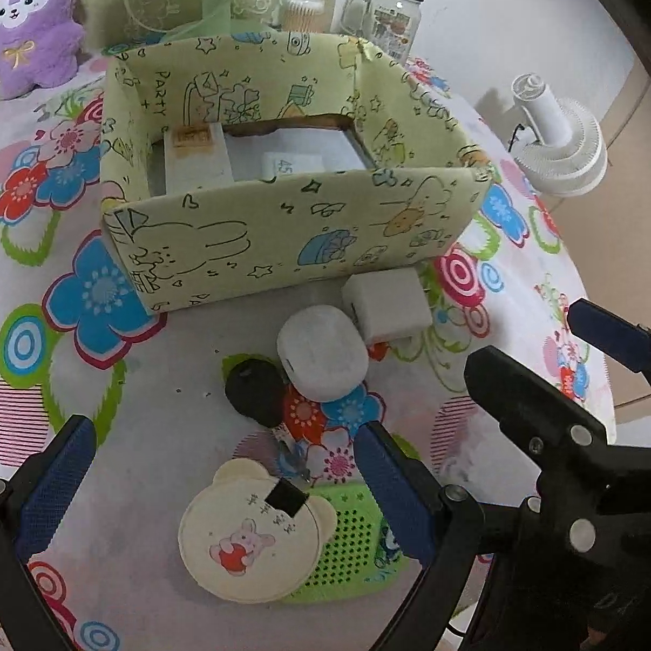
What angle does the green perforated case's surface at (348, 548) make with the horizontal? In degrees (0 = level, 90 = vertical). 1 degree
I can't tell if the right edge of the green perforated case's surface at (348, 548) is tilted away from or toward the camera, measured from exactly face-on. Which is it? away from the camera
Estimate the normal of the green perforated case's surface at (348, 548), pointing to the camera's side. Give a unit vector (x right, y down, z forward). x=0.27, y=-0.33, z=-0.90
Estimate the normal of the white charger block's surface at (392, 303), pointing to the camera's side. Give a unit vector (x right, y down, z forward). x=0.23, y=-0.29, z=-0.93
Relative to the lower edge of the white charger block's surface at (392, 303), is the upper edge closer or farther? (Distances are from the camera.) farther
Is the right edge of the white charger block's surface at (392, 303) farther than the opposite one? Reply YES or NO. YES
